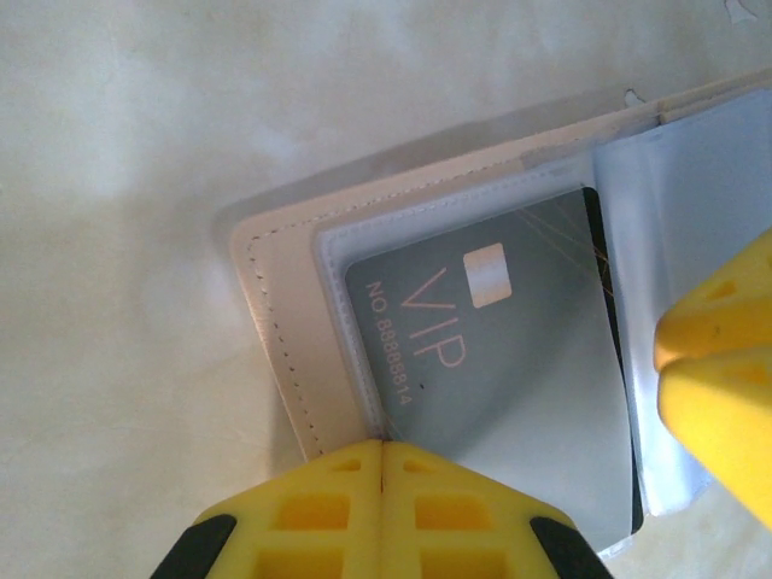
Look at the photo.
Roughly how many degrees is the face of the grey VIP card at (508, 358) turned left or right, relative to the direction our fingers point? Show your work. Normal (right, down, forward): [0.40, 0.05, -0.92]
Fingers: [-0.01, -0.43, 0.90]
Result: right by 24 degrees
